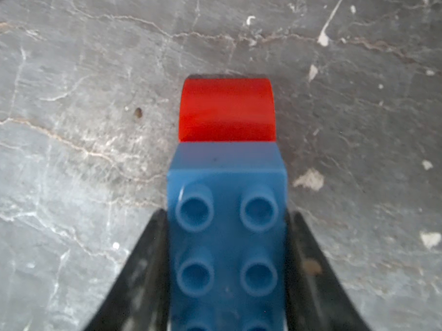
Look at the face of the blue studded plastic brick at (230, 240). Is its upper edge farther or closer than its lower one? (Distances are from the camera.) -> closer
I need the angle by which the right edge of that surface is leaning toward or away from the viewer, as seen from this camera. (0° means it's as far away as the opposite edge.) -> 2° toward
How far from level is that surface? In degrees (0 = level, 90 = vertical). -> 5°
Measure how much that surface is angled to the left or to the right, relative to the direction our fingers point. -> 1° left
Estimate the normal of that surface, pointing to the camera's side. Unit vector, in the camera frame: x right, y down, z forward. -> (-0.06, 0.31, -0.95)
